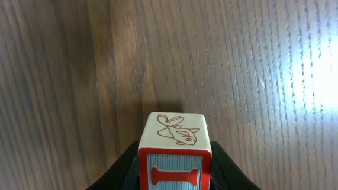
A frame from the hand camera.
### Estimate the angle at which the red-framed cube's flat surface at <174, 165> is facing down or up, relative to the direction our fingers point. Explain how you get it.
Normal (right, down, forward): (-0.05, 0.35, -0.94)
Fingers: (0.02, -0.49, 0.87)
Result: 9° up

